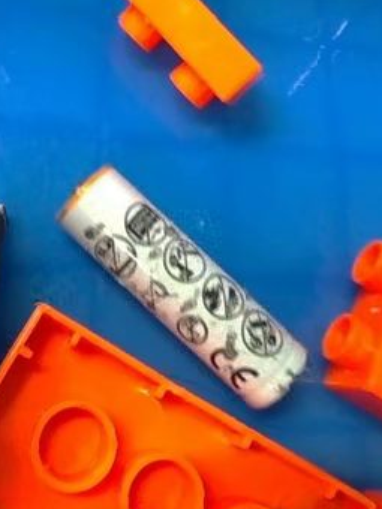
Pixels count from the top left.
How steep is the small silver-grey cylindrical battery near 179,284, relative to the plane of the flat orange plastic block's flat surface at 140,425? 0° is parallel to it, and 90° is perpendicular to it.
1 degree.

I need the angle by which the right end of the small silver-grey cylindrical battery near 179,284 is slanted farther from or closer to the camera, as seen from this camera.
7 degrees farther from the camera.

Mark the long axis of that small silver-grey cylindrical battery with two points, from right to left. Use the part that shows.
293,385 and 74,191

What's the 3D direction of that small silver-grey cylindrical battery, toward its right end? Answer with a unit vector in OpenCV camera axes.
(0.75, 0.66, 0.10)

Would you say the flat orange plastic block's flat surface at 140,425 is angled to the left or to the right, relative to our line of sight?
To the right.

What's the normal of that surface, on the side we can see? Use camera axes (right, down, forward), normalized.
(0.31, -0.23, -0.92)

